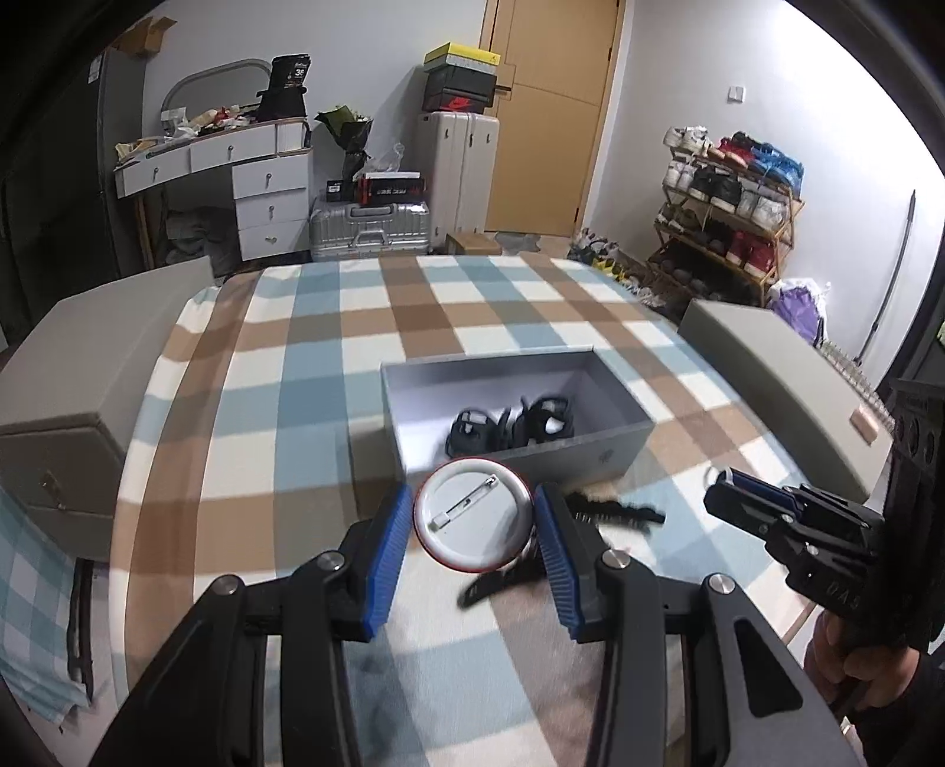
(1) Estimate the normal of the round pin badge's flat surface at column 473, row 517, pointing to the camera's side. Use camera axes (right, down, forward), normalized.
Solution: x=0.04, y=-0.61, z=-0.79
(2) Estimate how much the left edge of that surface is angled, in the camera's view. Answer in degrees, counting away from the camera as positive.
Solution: -3
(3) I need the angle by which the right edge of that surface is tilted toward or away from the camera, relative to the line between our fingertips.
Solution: 2° away
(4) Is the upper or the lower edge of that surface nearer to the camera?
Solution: Lower
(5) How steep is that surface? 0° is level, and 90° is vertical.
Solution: 14°
